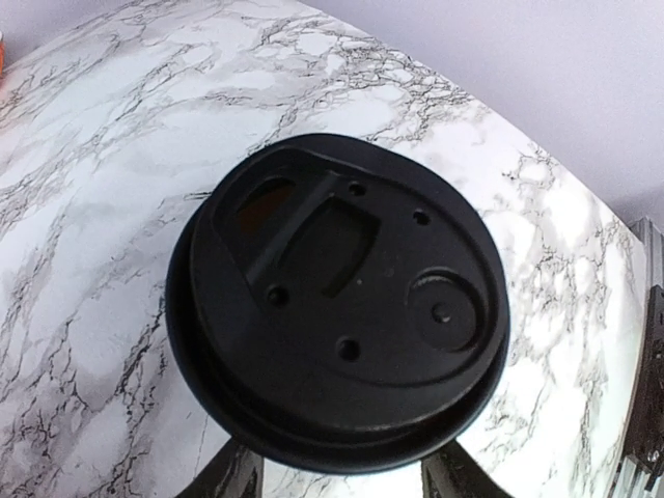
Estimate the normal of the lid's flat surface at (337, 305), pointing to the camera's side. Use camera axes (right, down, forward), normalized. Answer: [0.10, -0.56, -0.82]
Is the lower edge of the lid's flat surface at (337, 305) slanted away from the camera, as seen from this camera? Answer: nope
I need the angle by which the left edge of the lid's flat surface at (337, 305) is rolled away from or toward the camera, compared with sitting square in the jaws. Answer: 8 degrees toward
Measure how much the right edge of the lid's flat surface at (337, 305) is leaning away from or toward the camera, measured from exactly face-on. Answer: 7 degrees away
